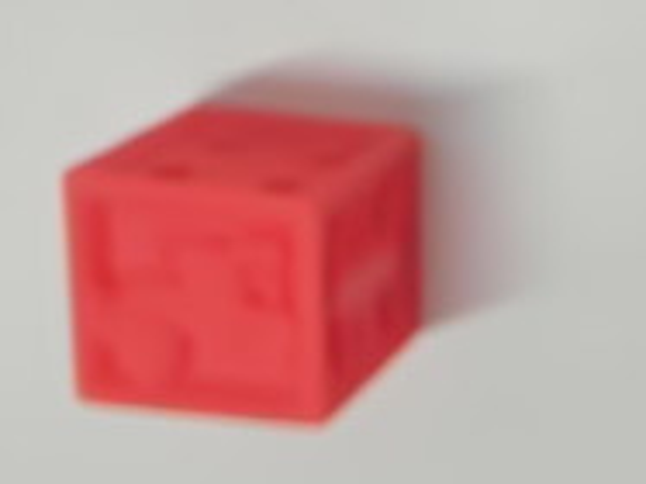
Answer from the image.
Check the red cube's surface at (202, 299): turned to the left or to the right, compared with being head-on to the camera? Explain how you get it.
Normal (right, down, forward): [-0.40, 0.34, -0.85]
Result: left
